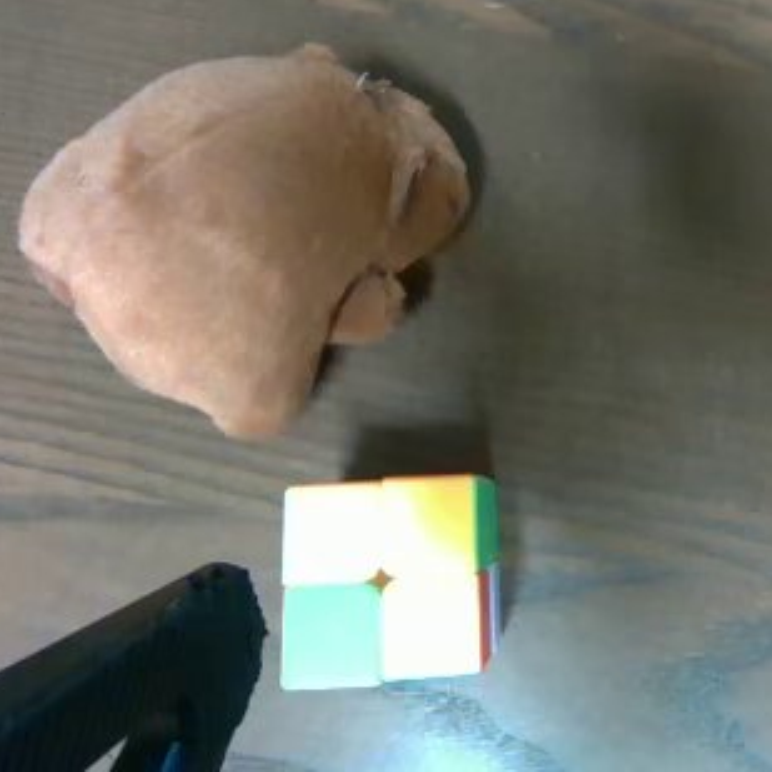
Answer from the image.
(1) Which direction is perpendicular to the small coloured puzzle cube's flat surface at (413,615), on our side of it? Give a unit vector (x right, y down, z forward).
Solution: x=-0.23, y=-0.18, z=-0.96
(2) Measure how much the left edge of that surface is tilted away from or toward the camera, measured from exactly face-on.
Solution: Away by 11°
